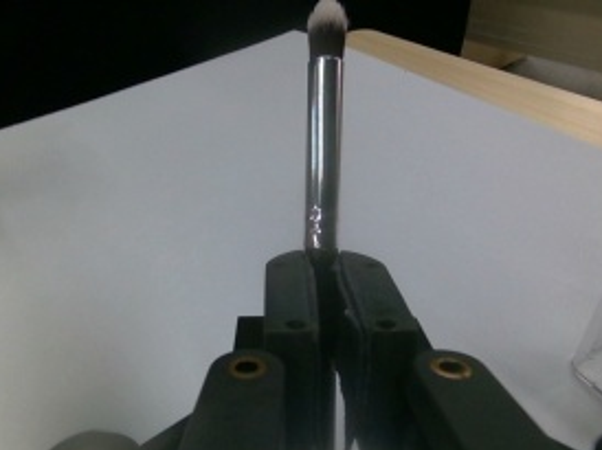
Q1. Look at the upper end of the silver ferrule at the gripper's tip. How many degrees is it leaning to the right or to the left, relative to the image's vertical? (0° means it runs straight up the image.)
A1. 1° to the right

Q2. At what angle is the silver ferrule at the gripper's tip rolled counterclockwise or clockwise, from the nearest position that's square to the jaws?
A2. 0°

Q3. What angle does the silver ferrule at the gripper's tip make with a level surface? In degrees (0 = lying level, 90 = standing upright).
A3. 50°

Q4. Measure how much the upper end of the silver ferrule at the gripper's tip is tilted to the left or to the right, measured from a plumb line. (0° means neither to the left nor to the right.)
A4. 7° to the right

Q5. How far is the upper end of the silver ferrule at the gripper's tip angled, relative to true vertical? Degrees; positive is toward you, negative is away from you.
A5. -39

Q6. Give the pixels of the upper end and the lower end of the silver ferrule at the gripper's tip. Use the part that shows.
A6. (326,57) and (322,249)

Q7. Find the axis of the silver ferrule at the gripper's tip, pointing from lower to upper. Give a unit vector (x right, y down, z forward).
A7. (0.01, -1.00, 0.01)

